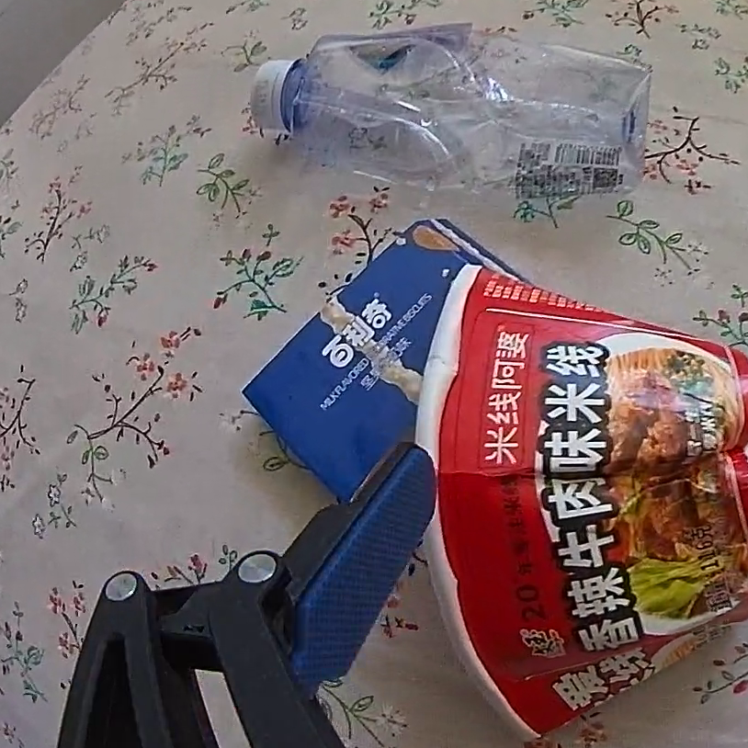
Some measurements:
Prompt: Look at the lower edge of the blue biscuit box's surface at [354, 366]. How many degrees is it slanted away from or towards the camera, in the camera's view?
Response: 22° towards.

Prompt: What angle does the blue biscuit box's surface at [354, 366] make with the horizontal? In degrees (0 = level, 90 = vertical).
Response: 1°.

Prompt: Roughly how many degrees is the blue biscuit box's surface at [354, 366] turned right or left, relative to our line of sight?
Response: 15° left.

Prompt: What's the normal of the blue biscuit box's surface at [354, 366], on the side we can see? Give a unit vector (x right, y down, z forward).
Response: x=-0.21, y=-0.35, z=-0.91

